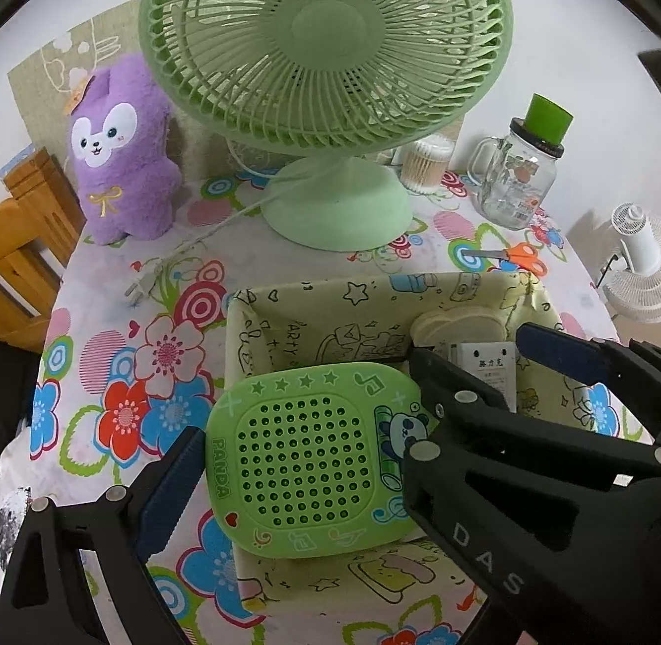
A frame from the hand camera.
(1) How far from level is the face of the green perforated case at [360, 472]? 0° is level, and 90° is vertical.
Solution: 3°
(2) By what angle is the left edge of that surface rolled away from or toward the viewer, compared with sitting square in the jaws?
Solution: Away by 1°
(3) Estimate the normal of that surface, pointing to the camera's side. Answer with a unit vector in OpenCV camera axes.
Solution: (0.02, -0.48, -0.88)
